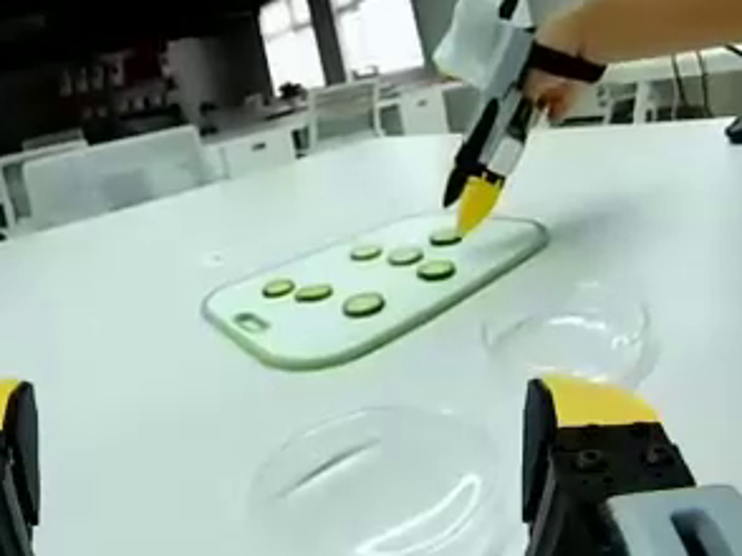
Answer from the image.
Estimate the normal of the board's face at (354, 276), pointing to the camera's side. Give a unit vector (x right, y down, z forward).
[-0.17, -0.92, -0.36]
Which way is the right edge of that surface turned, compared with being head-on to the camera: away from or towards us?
towards
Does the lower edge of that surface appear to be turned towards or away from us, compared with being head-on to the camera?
towards
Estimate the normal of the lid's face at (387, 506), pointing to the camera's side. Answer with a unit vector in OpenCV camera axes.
[-0.17, -0.92, -0.36]
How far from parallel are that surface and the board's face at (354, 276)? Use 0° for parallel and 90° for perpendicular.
0°
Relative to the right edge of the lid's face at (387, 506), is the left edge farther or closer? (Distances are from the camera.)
farther
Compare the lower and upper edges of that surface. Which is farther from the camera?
upper
